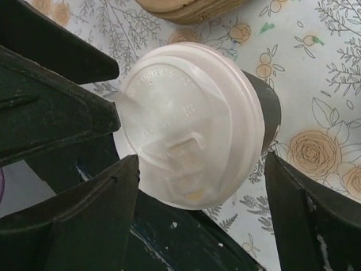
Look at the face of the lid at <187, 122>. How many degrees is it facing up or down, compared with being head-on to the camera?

11 deg down.

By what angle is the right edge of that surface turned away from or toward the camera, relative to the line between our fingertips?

28 deg toward.

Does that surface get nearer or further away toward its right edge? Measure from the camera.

Nearer.

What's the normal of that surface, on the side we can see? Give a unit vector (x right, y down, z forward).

[-0.54, 0.20, -0.82]

